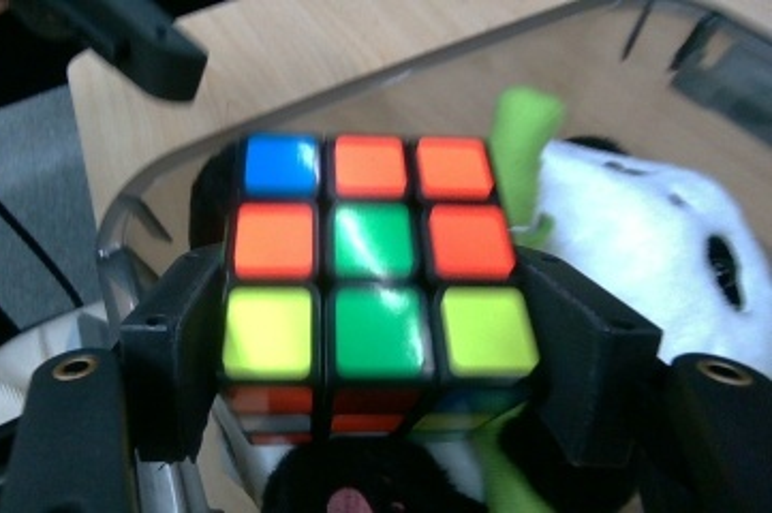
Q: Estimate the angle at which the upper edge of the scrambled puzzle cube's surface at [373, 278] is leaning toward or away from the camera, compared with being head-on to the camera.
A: 30 degrees away
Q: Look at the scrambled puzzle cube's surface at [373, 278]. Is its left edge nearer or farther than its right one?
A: nearer
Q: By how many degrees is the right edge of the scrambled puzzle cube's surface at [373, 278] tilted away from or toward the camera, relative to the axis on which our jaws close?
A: 2 degrees away
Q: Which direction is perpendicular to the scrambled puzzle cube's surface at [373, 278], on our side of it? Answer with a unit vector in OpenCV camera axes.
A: (0.16, -0.53, -0.83)
